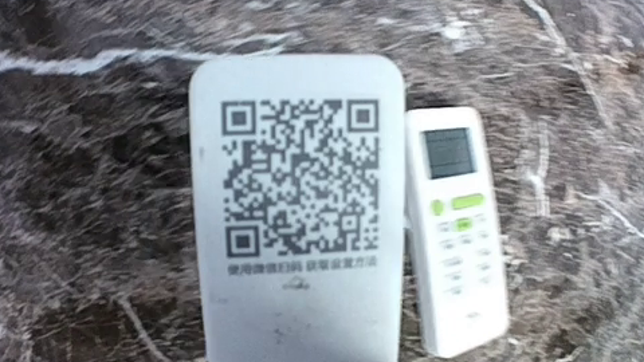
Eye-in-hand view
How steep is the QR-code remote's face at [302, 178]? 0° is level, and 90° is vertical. 20°
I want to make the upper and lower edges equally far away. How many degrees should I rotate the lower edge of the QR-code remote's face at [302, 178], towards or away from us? turn it 8° towards us
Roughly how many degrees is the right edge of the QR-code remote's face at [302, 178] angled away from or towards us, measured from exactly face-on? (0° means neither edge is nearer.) 8° away
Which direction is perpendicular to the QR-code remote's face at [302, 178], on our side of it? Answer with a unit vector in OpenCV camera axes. x=0.17, y=0.13, z=-0.98
